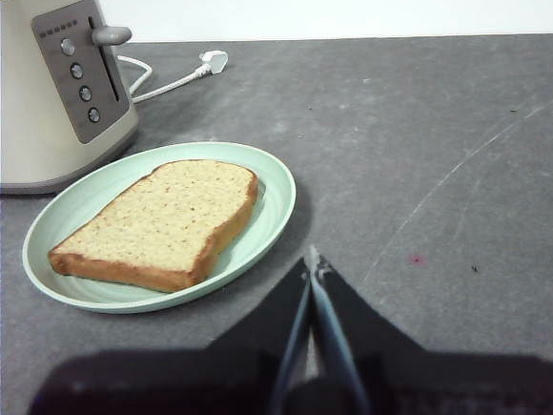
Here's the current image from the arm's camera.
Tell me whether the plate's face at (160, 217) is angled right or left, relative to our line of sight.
left

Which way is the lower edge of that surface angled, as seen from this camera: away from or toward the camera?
toward the camera

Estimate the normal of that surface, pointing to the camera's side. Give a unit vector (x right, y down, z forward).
x=-0.12, y=-0.81, z=-0.57

